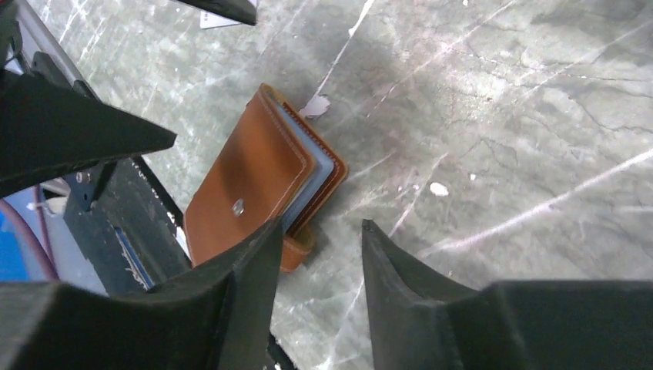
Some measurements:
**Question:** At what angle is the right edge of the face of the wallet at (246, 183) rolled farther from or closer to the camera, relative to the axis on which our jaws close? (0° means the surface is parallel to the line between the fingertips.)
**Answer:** Closer to the camera by 41°

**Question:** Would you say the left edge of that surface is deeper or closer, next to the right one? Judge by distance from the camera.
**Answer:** Deeper

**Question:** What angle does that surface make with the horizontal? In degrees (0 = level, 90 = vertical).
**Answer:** 14°

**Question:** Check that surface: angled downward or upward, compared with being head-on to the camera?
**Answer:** Upward

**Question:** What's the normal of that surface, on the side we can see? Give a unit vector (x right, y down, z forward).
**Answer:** (-0.67, -0.16, -0.72)

